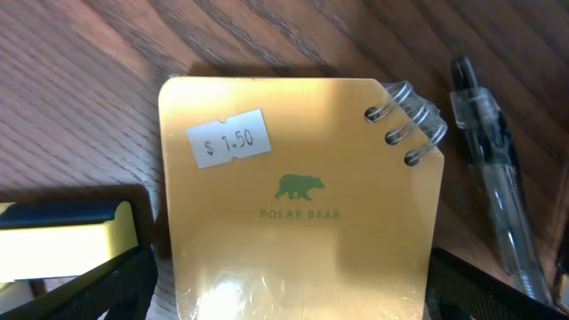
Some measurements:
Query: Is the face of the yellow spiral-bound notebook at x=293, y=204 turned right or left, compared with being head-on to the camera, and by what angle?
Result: Right by 2 degrees
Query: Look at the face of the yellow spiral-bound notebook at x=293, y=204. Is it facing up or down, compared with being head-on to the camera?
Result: Down
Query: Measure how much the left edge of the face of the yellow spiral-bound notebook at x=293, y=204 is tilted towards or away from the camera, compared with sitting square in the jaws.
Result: Towards the camera by 1 degree
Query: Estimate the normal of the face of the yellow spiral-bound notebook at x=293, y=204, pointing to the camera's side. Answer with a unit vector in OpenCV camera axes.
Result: [0.00, 0.19, -0.98]
